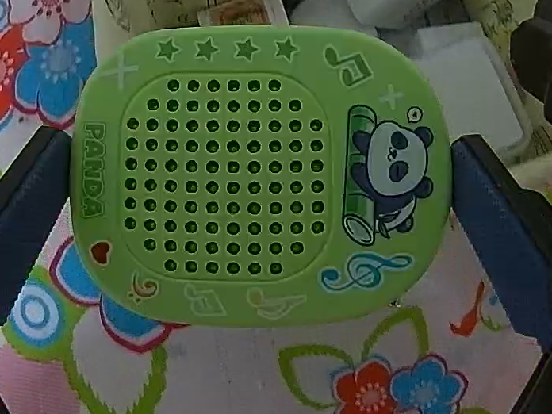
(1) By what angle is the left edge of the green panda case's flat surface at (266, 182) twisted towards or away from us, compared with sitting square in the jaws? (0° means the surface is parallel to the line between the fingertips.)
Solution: 2° away
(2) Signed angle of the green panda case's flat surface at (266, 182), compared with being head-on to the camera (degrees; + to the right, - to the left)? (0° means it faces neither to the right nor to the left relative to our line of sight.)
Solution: 0
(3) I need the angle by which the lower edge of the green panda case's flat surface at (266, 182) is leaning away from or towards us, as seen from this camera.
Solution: 0°
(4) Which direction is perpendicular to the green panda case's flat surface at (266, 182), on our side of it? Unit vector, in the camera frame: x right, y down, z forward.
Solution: (0.02, 0.06, -1.00)
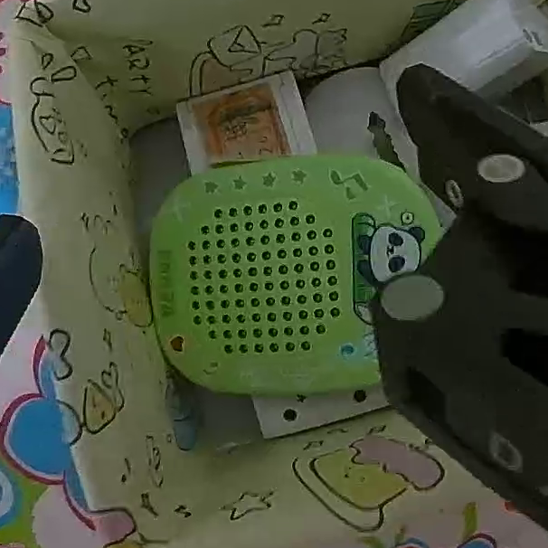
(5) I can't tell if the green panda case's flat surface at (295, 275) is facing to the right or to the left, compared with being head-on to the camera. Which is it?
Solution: Left
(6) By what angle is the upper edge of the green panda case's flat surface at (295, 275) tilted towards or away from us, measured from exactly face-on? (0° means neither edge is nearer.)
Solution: 2° towards
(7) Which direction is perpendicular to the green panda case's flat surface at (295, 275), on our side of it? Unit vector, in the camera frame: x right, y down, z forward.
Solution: (-0.25, 0.04, -0.97)
